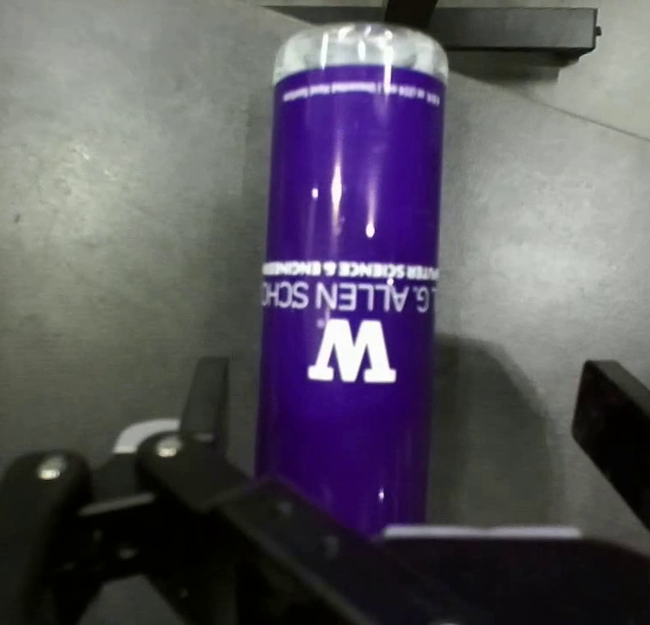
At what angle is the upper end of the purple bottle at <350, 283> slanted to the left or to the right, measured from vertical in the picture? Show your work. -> Ends: upper <356, 24>; lower <343, 532>
Result: 1° to the right
